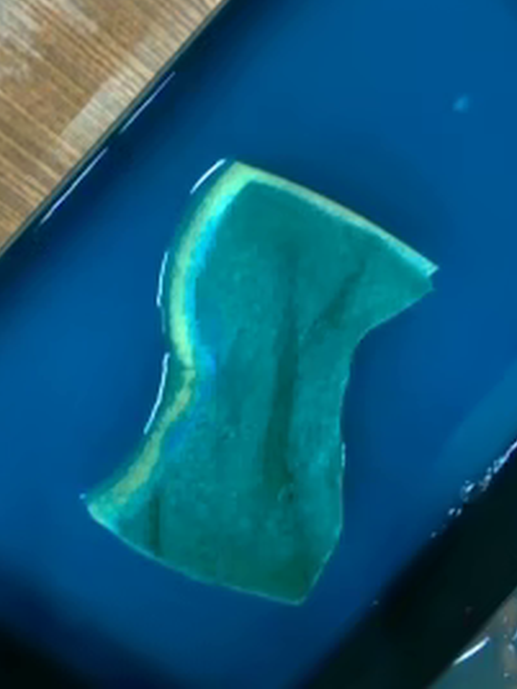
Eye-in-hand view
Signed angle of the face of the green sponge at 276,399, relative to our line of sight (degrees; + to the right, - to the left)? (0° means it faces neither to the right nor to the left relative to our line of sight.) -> 16
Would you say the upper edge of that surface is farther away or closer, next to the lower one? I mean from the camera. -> Closer
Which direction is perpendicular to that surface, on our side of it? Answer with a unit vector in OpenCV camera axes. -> (0.24, 0.30, -0.93)
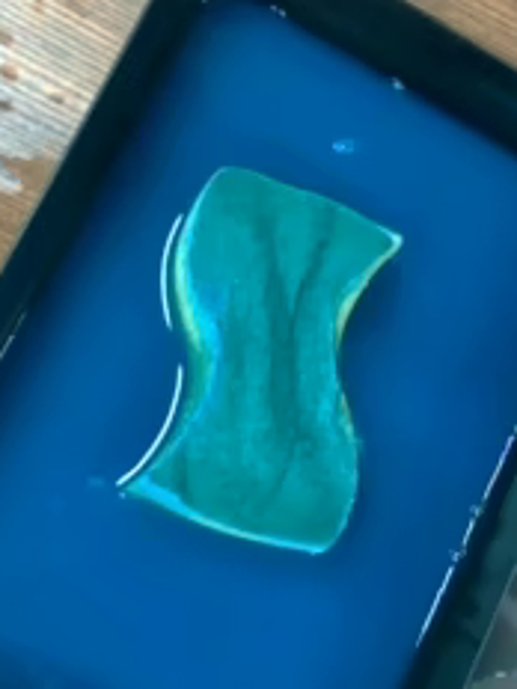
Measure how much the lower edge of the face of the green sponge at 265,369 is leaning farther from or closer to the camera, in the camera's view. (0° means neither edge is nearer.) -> Closer by 7°
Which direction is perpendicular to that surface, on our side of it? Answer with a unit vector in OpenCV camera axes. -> (0.12, -0.15, -0.98)
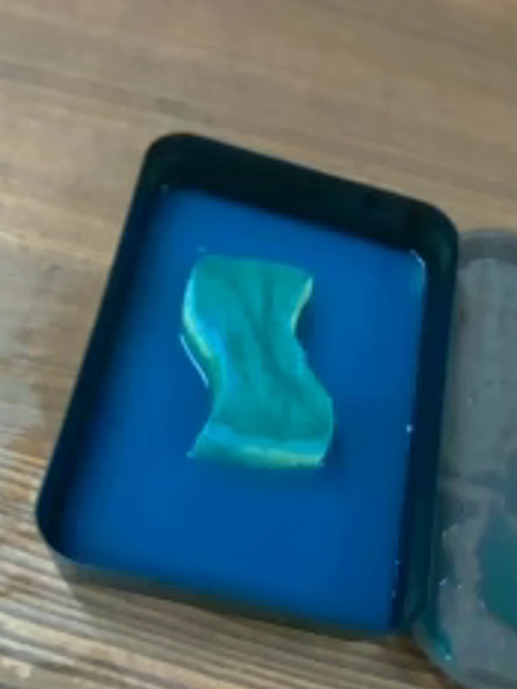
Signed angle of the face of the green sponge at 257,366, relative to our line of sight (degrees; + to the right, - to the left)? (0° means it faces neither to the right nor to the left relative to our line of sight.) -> 11
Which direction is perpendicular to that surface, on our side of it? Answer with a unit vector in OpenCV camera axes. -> (0.16, -0.53, -0.83)
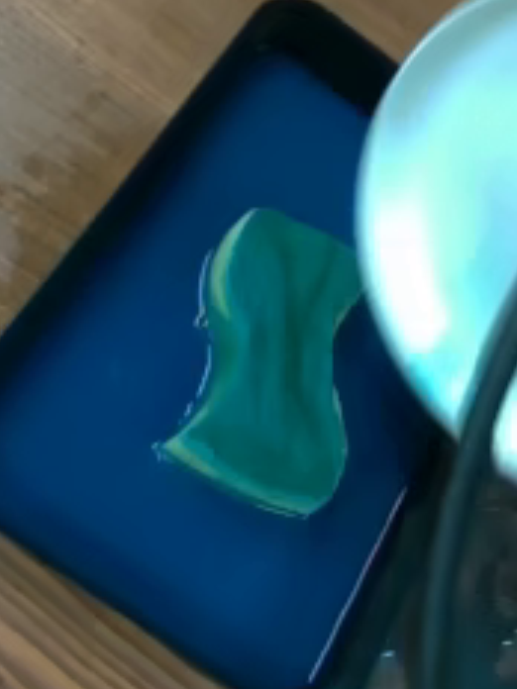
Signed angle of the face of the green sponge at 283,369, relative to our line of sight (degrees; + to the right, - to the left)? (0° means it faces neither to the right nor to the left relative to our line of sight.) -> 20
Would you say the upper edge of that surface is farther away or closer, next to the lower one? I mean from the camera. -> Farther away
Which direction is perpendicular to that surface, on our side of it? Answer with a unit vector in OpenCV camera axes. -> (0.31, -0.23, -0.92)
